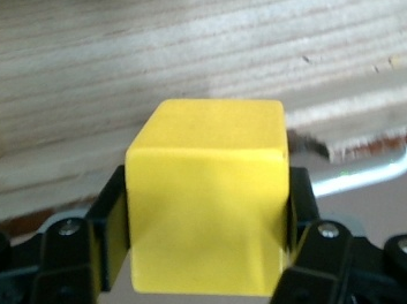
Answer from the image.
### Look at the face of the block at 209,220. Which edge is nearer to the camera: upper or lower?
Upper.

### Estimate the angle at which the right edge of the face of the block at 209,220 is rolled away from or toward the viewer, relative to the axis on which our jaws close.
2 degrees toward.

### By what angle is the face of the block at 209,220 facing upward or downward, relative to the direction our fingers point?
1 degree down.

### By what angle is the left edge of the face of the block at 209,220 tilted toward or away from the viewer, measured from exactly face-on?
6 degrees away.

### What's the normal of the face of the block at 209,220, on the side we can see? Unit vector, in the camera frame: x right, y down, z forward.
(-0.11, 0.39, -0.91)

